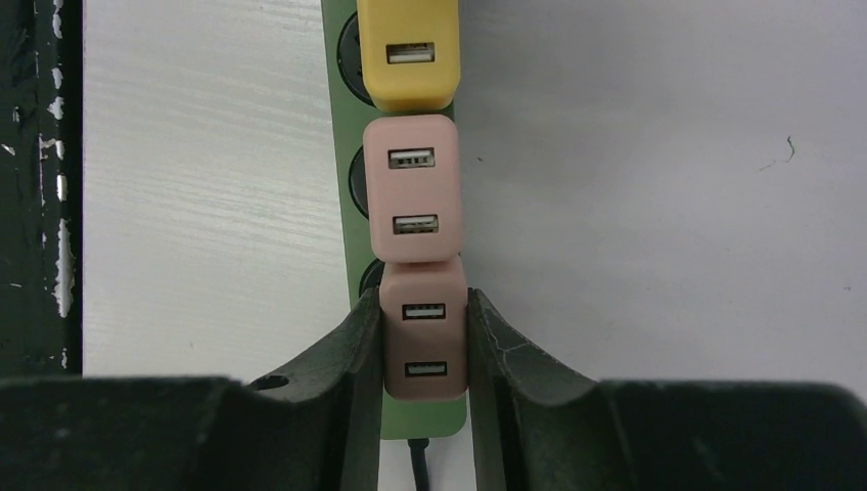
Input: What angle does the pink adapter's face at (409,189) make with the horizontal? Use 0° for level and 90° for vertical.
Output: 1 degree
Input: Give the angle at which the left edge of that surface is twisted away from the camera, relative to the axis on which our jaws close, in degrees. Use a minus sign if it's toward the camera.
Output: 0
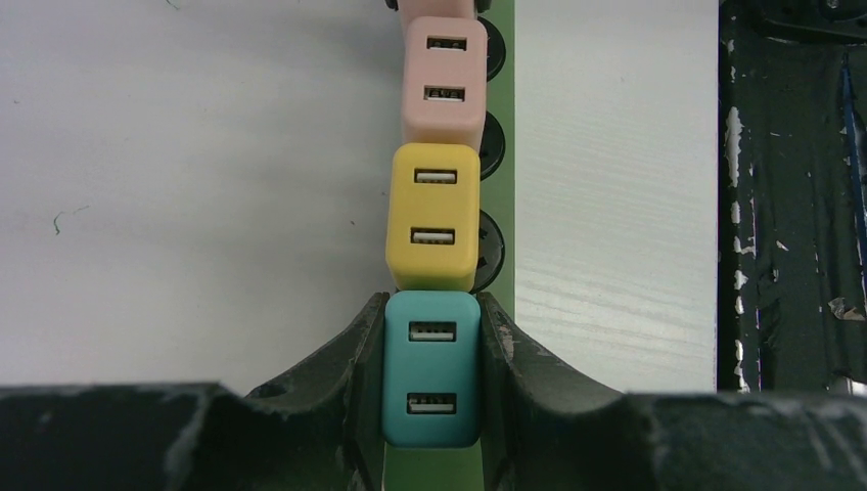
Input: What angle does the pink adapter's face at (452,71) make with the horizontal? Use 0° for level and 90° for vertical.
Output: 4 degrees
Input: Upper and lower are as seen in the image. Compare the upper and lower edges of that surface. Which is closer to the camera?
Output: the lower edge
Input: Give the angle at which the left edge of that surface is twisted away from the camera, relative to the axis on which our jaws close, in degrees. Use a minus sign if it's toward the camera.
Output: -1
